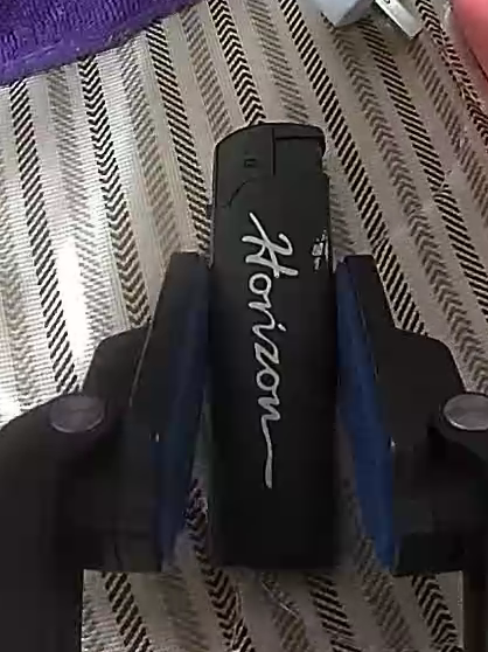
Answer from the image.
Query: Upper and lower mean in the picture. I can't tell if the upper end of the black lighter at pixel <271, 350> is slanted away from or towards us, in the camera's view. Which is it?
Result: away
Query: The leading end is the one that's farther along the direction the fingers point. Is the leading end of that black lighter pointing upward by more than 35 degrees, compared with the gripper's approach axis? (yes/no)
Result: yes
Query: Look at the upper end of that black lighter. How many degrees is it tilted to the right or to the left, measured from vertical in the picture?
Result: left by 1 degree
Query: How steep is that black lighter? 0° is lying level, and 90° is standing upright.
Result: 4 degrees
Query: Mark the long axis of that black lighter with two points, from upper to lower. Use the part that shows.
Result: <268, 123> and <274, 574>
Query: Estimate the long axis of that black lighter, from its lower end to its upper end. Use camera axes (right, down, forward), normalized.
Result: [0.00, -0.98, 0.19]
